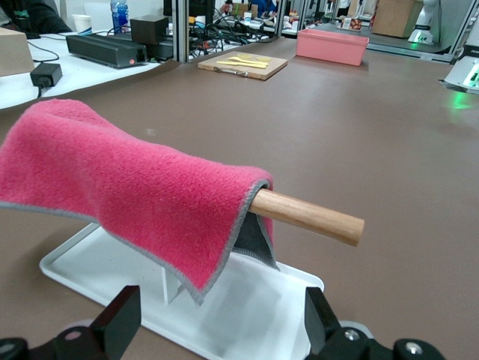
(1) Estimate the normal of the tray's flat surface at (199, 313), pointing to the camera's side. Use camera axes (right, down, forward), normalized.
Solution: [0.08, -0.84, -0.53]
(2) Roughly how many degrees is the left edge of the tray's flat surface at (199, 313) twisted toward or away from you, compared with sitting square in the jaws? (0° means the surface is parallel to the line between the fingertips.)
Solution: 6 degrees toward me
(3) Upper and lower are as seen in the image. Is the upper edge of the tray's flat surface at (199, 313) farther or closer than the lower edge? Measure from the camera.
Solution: Farther
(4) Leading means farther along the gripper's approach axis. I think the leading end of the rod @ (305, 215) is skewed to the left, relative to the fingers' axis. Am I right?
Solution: Yes
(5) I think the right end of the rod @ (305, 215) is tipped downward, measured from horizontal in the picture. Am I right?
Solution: Yes
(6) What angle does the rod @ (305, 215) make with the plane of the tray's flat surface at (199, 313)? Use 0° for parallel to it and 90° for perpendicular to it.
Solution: 2 degrees
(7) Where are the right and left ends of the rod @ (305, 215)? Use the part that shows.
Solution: (362, 234) and (252, 198)
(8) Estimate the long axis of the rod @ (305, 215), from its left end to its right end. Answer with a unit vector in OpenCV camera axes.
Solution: [0.92, 0.30, -0.26]
